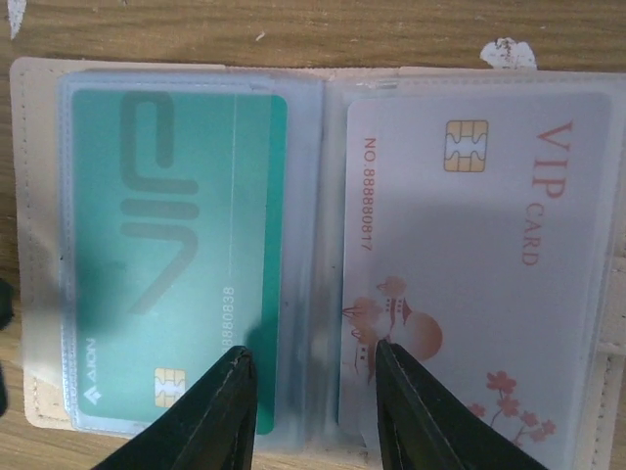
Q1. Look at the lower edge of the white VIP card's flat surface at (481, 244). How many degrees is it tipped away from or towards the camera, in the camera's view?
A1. 7 deg away

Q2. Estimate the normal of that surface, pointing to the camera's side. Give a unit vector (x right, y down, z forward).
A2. [-0.18, 0.10, -0.98]

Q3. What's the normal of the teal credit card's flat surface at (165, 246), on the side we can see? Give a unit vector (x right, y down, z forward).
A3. [-0.12, 0.10, -0.99]

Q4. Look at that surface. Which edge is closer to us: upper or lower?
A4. upper

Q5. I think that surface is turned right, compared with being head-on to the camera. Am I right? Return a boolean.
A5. false

